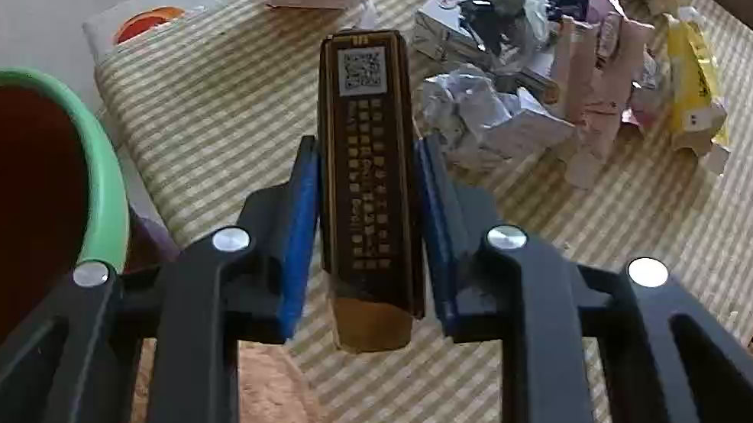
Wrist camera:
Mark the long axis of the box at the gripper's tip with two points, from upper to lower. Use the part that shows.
(357, 31) and (382, 351)
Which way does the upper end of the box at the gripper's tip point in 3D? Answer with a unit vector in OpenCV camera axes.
[-0.08, -0.98, 0.16]
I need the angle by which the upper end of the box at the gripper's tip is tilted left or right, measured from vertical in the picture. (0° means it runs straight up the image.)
4° left
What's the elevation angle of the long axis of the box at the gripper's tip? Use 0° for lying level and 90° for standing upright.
13°
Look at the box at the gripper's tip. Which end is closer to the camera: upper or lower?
lower
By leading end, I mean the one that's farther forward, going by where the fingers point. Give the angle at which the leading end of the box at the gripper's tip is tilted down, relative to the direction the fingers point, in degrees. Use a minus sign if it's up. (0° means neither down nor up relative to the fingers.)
-44
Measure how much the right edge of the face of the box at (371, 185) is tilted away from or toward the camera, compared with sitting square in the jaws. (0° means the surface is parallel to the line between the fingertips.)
5° toward
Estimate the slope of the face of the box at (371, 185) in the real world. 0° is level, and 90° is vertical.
15°
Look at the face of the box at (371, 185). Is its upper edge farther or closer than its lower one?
farther
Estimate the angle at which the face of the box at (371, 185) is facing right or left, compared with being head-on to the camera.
5° left
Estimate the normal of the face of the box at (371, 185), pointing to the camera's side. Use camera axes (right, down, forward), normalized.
[-0.07, -0.15, -0.99]
